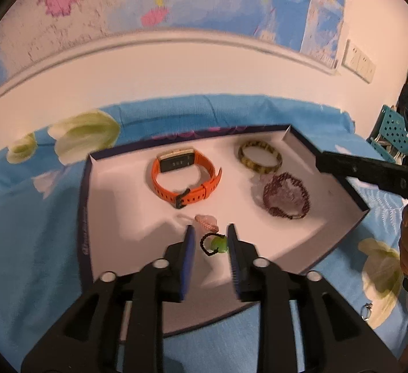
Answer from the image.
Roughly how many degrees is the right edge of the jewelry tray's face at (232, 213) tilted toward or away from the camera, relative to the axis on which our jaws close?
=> 6° away
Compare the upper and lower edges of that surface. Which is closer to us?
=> lower
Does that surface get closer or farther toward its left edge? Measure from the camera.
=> closer
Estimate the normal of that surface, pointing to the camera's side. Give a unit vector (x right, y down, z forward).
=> (0.09, -0.64, -0.76)
